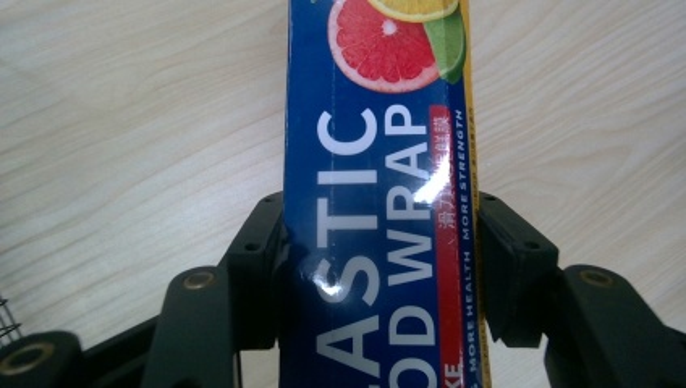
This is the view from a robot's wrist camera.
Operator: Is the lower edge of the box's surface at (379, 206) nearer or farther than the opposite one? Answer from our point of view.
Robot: Nearer
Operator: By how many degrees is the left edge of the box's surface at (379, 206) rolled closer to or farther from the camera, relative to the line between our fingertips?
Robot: 4° farther from the camera
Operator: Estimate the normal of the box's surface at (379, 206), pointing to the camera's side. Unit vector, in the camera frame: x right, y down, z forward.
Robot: (-0.07, -0.19, -0.98)
